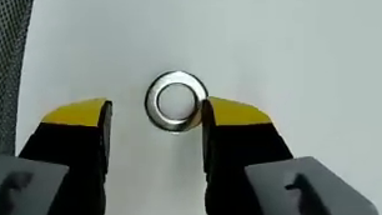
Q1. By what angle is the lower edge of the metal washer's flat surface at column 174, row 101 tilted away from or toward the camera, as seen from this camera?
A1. 1 deg toward

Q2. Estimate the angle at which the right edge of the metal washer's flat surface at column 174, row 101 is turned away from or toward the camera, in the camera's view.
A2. 5 deg away

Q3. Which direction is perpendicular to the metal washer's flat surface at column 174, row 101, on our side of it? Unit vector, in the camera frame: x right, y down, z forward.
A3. [0.14, 0.00, -0.99]

